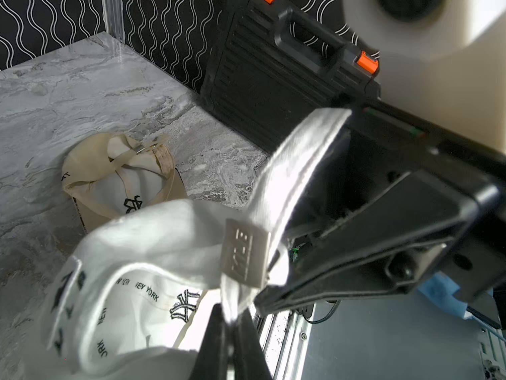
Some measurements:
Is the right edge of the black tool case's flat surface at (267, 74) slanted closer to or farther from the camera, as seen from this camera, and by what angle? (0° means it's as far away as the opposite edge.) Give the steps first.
Normal (right, down, forward): [-0.40, 0.63, -0.67]
Result: closer to the camera by 21 degrees
